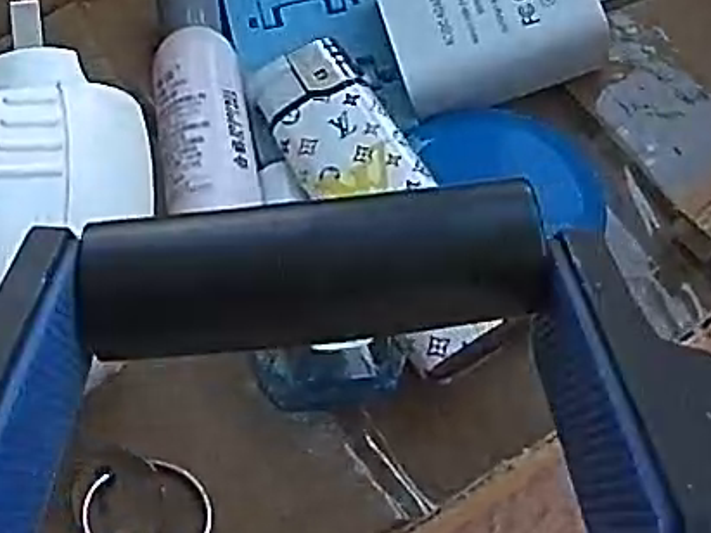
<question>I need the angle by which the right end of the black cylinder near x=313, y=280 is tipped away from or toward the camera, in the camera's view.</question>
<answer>1° away.</answer>
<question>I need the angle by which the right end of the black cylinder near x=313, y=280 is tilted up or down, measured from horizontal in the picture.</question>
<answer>7° up.</answer>
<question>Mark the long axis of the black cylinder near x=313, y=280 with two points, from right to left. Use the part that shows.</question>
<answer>x=546, y=246 and x=78, y=303</answer>
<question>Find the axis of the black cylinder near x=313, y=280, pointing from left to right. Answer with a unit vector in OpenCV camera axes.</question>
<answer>[0.99, -0.13, 0.05]</answer>
